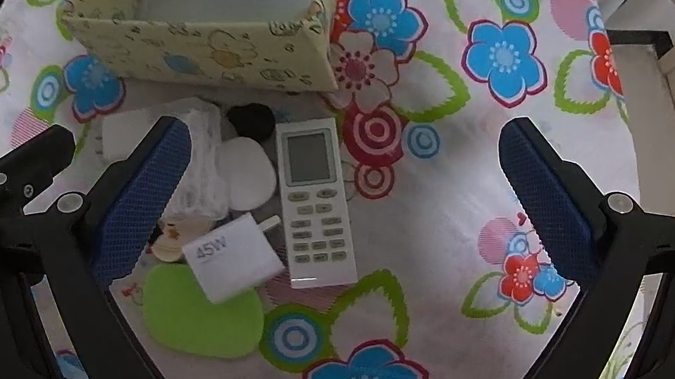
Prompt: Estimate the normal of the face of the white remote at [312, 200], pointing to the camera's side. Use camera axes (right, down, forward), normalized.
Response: (-0.03, -0.14, -0.99)

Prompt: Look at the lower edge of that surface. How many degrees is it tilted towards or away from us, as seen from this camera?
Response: Towards us by 6 degrees

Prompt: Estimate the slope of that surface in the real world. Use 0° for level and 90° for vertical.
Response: 1 degree

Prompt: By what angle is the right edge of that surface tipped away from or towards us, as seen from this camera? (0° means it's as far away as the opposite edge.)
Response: Towards us by 5 degrees

